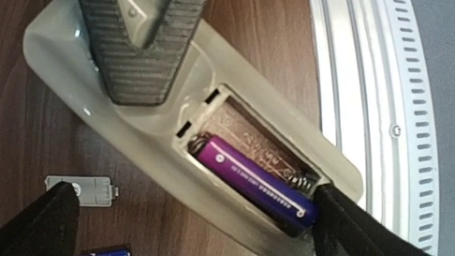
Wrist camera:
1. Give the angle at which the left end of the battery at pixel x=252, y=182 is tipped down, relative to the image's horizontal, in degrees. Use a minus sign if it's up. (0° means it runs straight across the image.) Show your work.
Ends: left x=195, y=137; right x=312, y=224
Result: -37
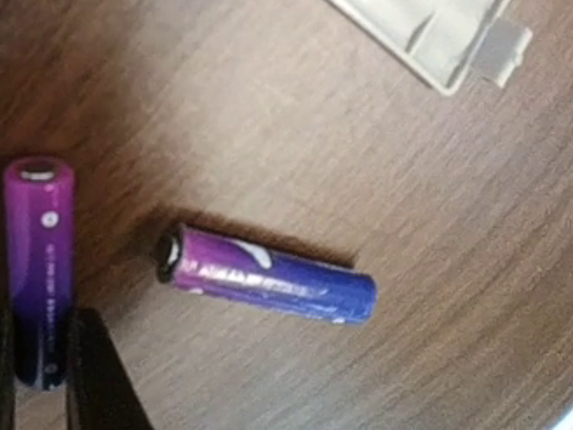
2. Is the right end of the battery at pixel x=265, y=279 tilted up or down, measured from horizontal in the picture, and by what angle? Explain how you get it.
Ends: right x=374, y=305; left x=157, y=249
Result: down by 14°
